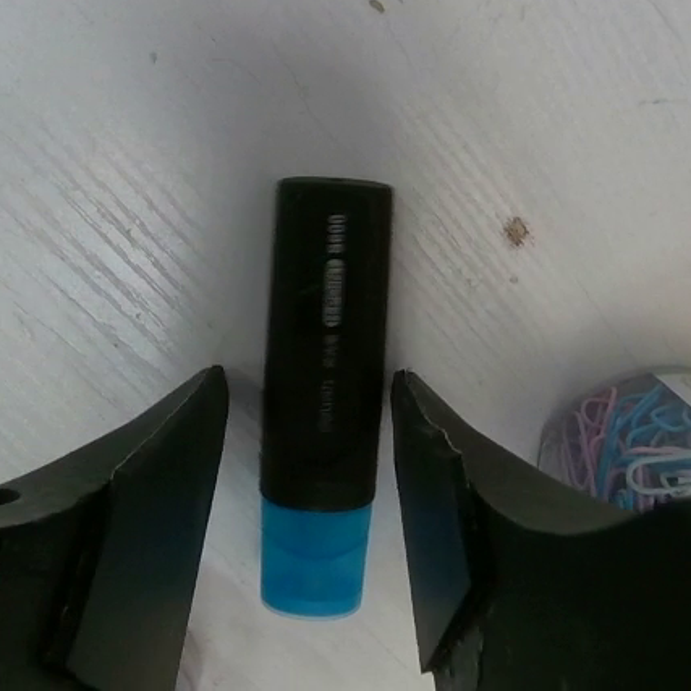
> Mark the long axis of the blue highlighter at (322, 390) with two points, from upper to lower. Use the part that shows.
(328, 178) and (315, 617)
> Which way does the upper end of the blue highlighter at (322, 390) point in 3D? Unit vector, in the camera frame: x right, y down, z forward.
x=0.04, y=-0.95, z=-0.32
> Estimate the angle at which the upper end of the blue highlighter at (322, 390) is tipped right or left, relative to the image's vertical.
2 degrees right.
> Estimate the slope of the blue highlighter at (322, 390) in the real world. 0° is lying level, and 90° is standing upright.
5 degrees.
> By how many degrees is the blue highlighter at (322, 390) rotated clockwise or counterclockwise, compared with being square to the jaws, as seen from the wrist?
2 degrees clockwise.
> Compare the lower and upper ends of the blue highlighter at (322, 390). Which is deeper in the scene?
The lower end.
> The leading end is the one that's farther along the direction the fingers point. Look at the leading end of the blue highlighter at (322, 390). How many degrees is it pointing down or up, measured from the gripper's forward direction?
55 degrees up.
